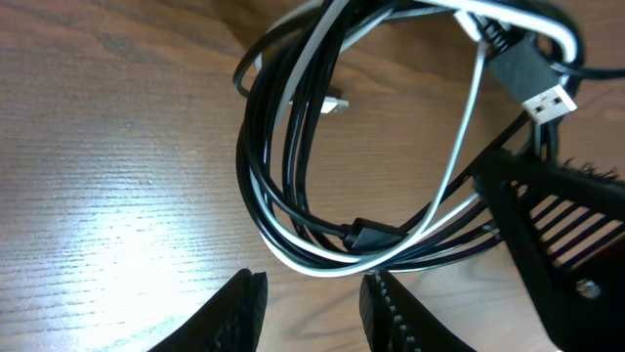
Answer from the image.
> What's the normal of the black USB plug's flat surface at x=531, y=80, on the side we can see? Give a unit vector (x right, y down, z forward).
(-0.40, 0.67, -0.62)
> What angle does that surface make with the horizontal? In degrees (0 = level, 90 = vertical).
57°.
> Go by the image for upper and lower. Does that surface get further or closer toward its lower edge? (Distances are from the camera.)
Further.
